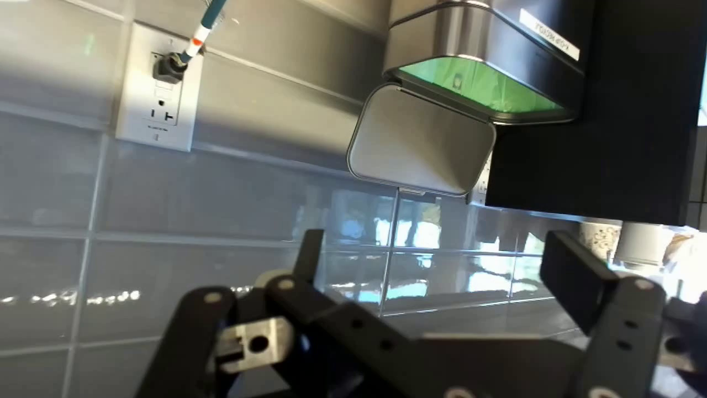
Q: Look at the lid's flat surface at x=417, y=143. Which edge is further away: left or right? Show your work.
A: Normal (right, down, forward): [0.51, 0.39, -0.77]
Result: The right edge
